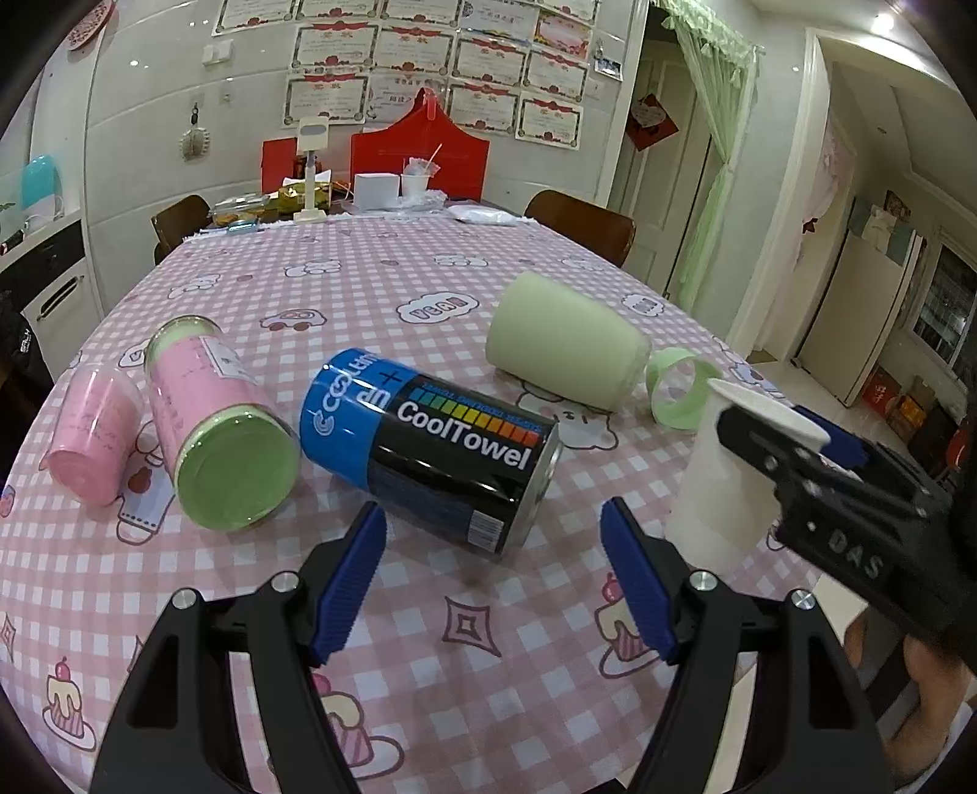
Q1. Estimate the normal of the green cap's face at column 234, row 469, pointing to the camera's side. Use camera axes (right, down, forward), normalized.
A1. (0.75, 0.46, -0.47)

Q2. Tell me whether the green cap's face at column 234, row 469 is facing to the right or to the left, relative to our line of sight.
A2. To the right.

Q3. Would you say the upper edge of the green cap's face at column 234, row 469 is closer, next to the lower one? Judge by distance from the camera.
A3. Yes.

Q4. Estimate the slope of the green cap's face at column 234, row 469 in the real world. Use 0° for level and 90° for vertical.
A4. 88°.

